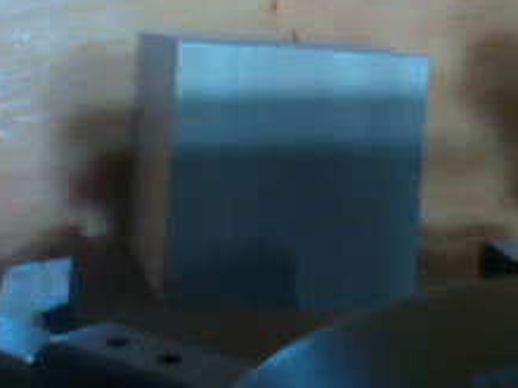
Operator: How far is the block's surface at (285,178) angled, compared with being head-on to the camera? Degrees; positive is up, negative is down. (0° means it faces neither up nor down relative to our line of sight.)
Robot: -10
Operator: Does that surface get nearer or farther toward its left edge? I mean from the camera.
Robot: nearer
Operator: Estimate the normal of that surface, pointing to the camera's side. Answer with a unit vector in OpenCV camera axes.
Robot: x=0.22, y=0.18, z=-0.96
